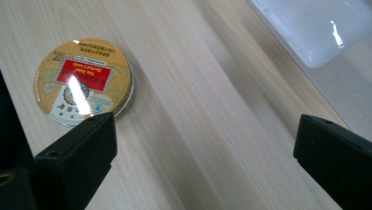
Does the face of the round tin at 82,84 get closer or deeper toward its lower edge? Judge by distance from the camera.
Closer
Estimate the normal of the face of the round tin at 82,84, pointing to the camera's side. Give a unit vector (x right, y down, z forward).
(0.02, -0.27, -0.96)
